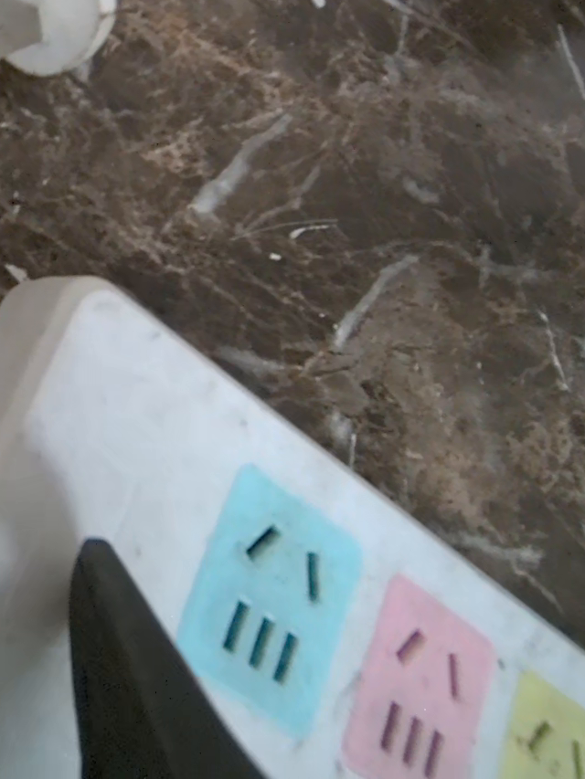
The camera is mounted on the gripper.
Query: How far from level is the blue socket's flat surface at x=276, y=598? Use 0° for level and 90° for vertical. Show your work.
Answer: Normal (right, down, forward): (0.74, 0.06, -0.67)
Up: (0.74, 0.06, -0.67)
Result: 0 degrees
